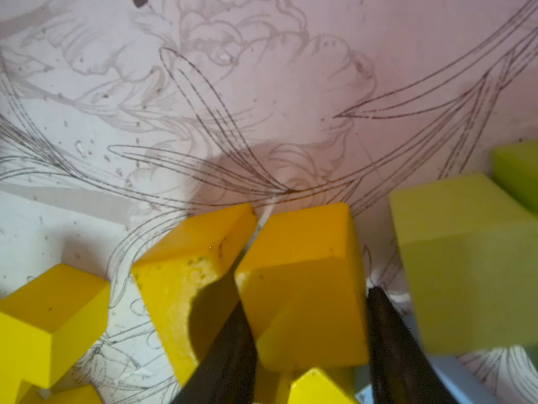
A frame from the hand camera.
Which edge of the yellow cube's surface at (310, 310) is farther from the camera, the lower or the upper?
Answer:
lower
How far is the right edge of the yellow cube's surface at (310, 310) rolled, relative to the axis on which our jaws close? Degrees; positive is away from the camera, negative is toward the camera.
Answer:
-5
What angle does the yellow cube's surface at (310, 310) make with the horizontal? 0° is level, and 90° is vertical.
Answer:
4°
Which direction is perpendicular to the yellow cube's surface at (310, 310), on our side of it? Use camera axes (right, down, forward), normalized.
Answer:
(-0.23, 0.36, -0.90)
